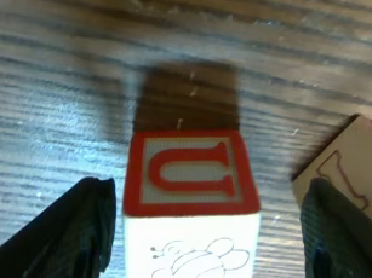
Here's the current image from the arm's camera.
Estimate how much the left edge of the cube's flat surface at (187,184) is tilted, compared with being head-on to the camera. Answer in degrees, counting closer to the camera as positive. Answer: 3
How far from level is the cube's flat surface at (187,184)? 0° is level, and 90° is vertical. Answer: 86 degrees
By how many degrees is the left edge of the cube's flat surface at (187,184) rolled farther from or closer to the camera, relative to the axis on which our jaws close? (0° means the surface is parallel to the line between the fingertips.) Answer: 2 degrees closer
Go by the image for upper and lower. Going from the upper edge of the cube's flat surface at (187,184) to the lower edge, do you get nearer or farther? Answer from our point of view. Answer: Nearer
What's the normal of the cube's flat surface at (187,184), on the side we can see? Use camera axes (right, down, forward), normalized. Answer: [0.03, -0.75, -0.66]
